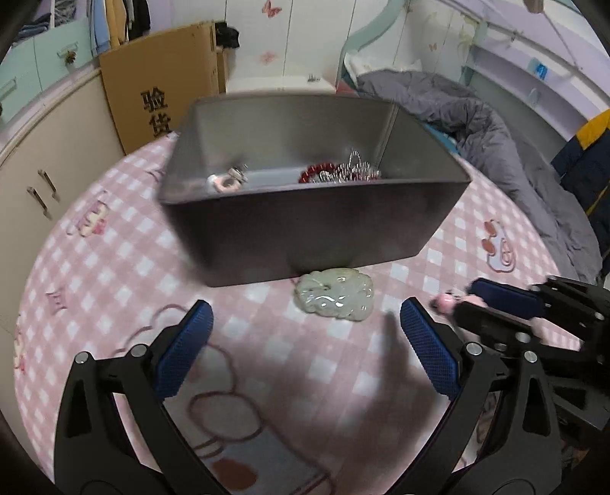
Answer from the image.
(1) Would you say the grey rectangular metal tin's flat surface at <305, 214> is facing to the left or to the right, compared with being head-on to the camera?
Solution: Right
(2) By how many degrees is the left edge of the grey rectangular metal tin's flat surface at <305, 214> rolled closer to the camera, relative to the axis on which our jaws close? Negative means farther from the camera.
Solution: 12
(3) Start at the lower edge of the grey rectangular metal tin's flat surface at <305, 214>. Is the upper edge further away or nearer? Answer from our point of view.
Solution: Nearer
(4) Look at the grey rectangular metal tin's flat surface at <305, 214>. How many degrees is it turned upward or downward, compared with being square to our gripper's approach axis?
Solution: Down by 39 degrees
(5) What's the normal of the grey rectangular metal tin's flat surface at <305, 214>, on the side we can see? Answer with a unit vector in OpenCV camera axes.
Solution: [0.21, 0.82, -0.53]
